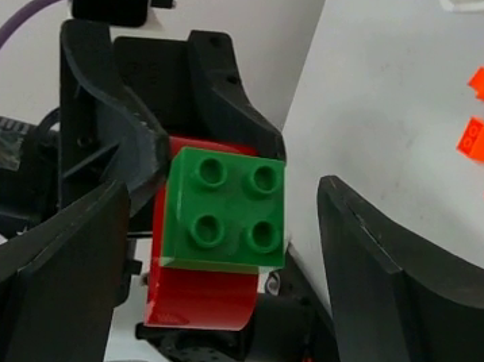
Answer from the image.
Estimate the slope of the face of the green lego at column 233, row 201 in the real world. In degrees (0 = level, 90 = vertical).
84°

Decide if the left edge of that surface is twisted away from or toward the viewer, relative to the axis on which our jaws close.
toward

